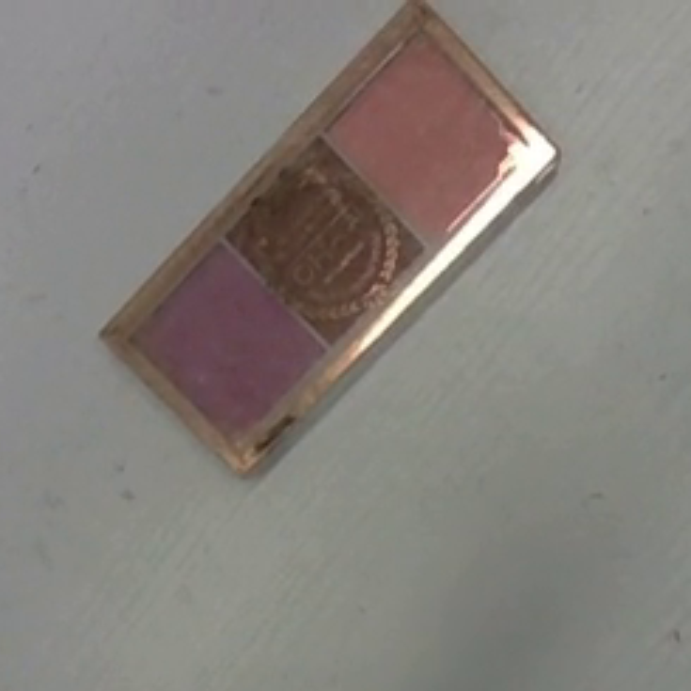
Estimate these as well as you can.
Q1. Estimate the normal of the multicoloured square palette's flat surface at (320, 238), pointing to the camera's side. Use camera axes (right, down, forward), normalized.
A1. x=-0.11, y=-0.12, z=-0.99

